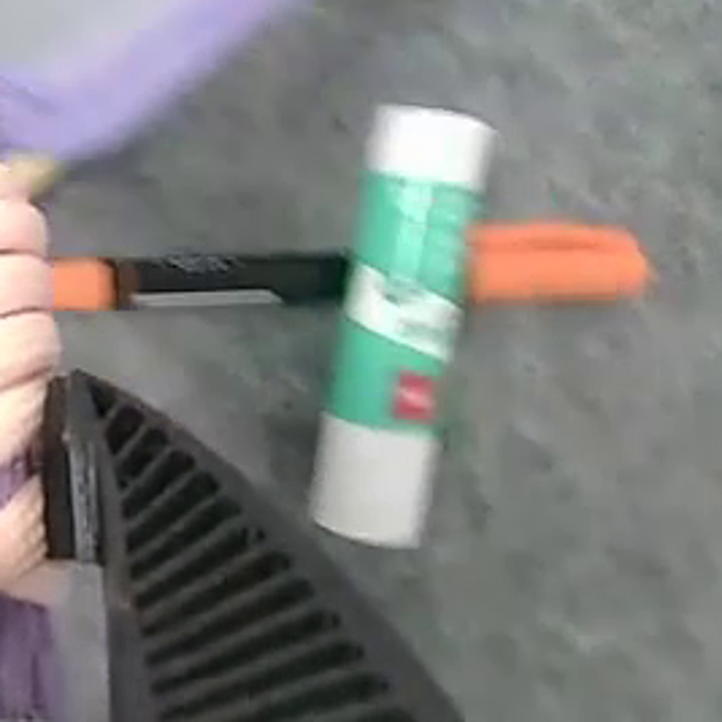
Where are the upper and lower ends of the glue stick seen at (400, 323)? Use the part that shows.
(436, 110) and (364, 541)
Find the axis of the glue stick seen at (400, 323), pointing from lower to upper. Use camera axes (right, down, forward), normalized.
x=0.17, y=-0.98, z=-0.13
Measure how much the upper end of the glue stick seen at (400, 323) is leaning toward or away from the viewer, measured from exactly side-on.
6 degrees toward
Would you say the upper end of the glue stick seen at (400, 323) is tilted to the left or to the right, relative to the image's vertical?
right
